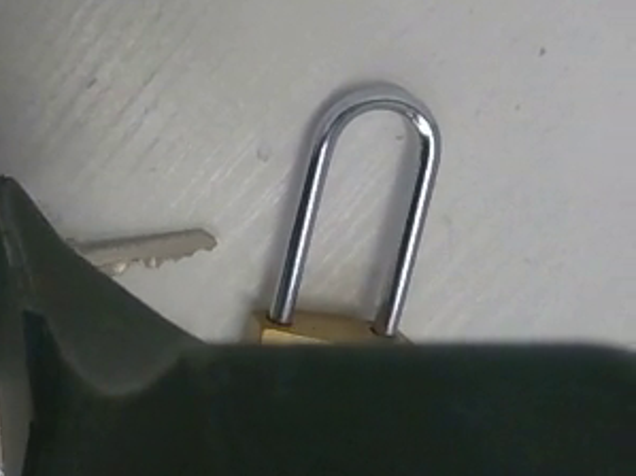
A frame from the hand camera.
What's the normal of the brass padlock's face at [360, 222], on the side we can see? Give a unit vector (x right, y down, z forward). x=0.39, y=0.40, z=-0.83
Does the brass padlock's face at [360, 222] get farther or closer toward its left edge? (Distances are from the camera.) closer
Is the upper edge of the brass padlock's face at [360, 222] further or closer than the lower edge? closer
